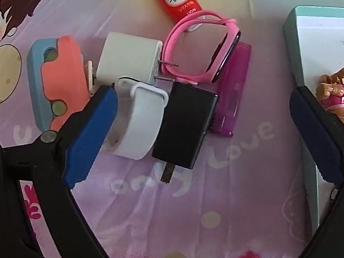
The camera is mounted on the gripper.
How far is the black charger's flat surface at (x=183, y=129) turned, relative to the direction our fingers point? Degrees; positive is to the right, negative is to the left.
7
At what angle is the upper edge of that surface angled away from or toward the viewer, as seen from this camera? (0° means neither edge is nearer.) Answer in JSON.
{"direction": "toward", "degrees": 1}
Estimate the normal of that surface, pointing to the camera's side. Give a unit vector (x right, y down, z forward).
[-0.02, 0.02, -1.00]
